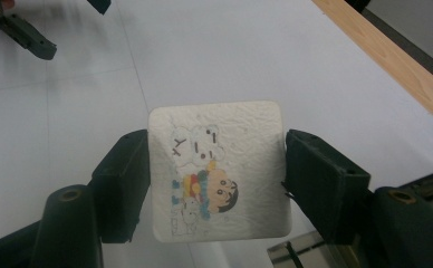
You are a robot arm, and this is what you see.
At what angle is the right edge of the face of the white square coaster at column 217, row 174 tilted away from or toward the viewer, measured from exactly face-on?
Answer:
Away by 5°
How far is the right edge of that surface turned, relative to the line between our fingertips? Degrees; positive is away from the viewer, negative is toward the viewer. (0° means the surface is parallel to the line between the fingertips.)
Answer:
-1
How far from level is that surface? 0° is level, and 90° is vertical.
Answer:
23°
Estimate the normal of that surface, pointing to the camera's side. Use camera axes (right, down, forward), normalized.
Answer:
[0.08, -0.17, -0.98]
